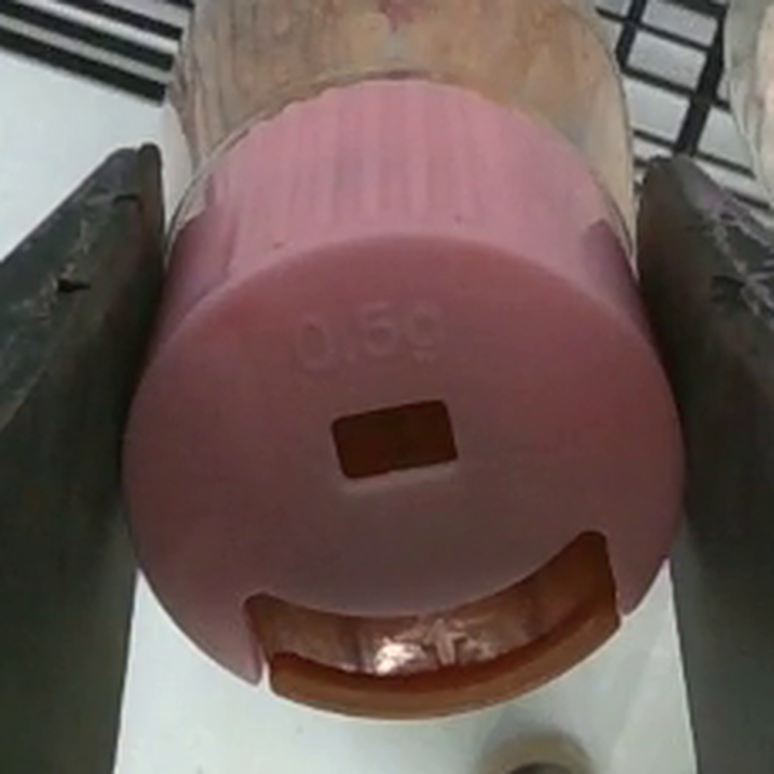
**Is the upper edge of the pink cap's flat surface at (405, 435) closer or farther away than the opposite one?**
closer

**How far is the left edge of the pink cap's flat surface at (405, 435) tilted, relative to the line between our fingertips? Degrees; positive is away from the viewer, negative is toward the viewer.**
-1

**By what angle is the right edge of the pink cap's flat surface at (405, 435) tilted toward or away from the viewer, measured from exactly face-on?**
toward by 1°

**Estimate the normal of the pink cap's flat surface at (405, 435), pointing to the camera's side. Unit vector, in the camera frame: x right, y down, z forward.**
(-0.02, 0.48, -0.88)

